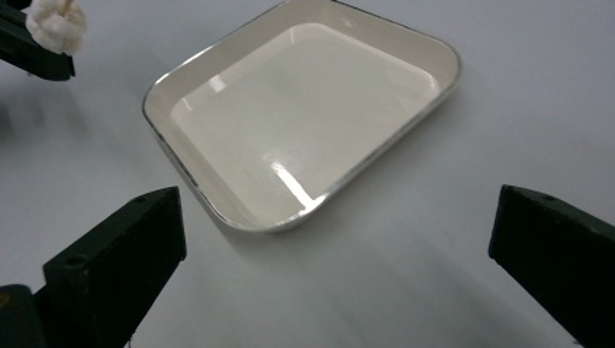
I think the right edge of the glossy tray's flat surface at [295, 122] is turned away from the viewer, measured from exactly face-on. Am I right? nope
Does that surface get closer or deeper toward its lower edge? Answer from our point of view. closer
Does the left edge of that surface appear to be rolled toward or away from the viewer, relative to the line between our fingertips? away
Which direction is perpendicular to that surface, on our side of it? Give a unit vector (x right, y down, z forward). (-0.21, -0.57, -0.80)
